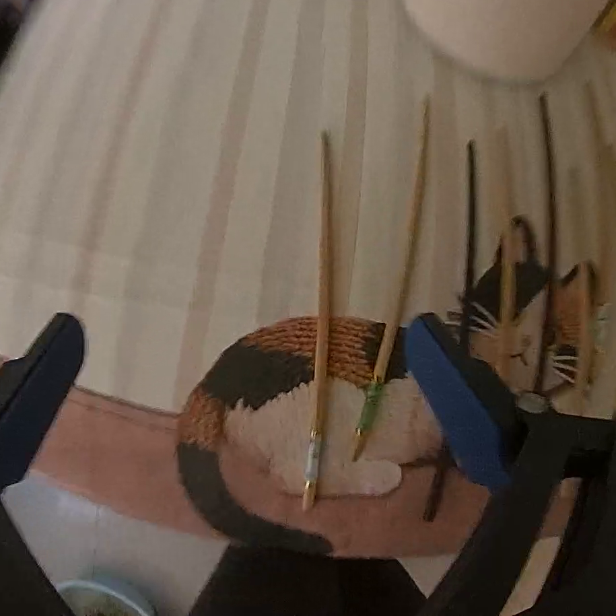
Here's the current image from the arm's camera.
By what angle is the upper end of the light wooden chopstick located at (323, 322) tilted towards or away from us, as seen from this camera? 1 degree away
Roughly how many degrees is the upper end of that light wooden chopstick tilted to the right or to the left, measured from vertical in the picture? 3 degrees right
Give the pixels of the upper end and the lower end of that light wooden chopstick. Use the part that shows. (325, 131) and (308, 510)
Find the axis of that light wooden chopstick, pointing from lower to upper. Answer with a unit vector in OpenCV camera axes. x=0.04, y=-1.00, z=0.05
